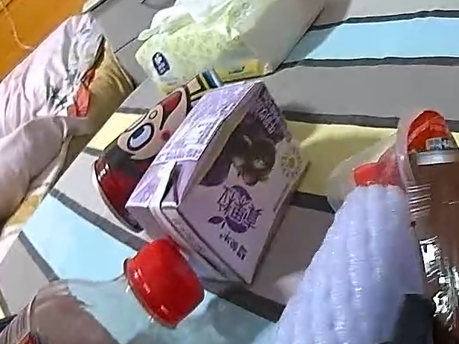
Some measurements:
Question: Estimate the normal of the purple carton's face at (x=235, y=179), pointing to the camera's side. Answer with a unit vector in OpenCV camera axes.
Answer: x=0.65, y=-0.05, z=-0.76

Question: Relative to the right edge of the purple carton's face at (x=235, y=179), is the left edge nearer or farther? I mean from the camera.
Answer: nearer

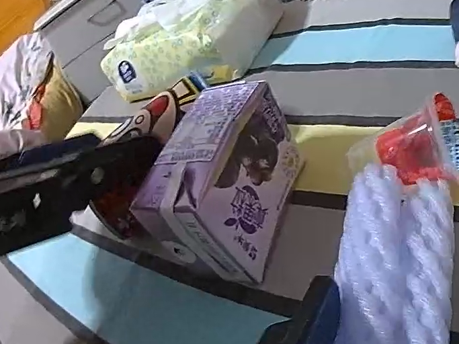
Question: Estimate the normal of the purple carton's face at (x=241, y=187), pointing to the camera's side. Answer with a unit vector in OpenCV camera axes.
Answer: x=0.77, y=-0.09, z=-0.63

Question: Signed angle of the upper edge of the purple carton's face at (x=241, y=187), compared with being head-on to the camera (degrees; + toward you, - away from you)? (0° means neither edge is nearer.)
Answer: -7

